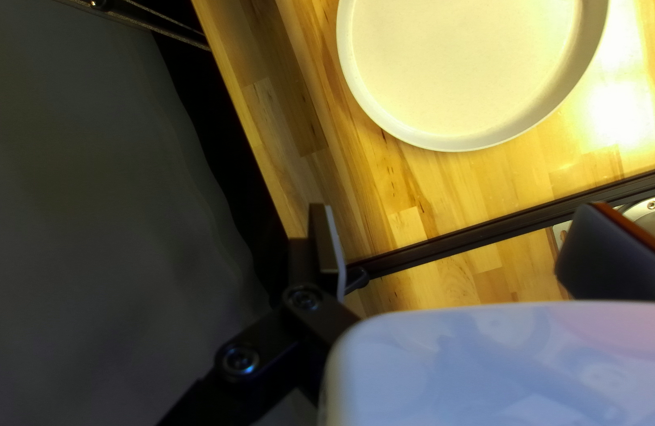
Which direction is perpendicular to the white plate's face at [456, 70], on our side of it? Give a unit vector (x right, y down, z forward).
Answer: (-0.02, 0.25, -0.97)
